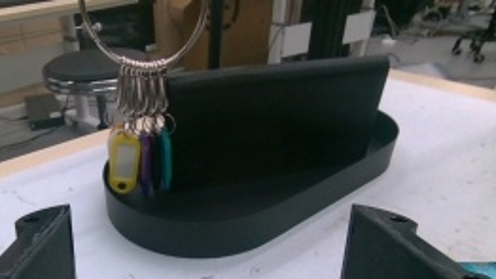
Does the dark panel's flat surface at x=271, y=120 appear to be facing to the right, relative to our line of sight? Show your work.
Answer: Normal (right, down, forward): (0.40, 0.42, -0.82)
Result: yes
